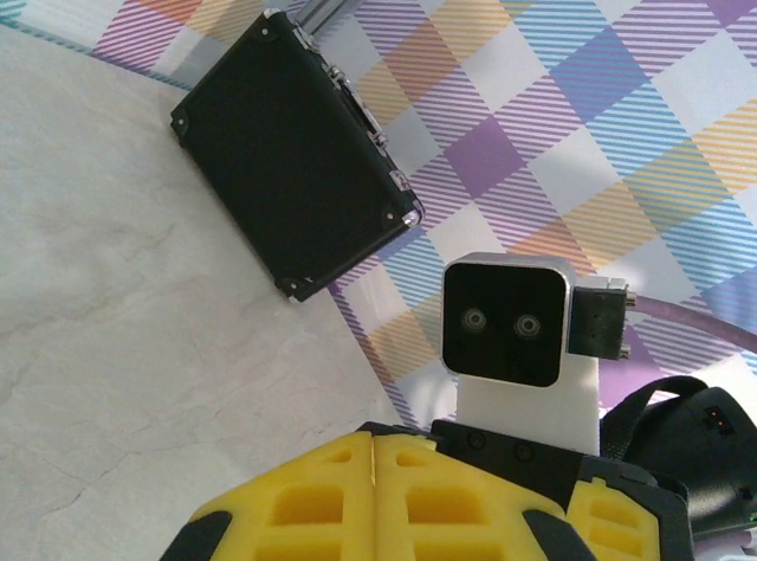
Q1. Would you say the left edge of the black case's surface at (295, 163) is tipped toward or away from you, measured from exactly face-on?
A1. away

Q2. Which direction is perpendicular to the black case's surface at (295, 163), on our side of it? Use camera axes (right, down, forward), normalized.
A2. (-0.32, 0.26, -0.91)

